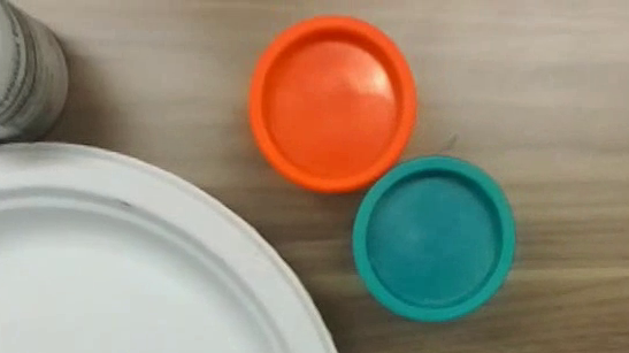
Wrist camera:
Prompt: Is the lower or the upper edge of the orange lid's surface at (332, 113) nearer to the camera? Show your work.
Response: Normal (right, down, forward): [-0.07, -0.09, -0.99]
Result: The lower edge.

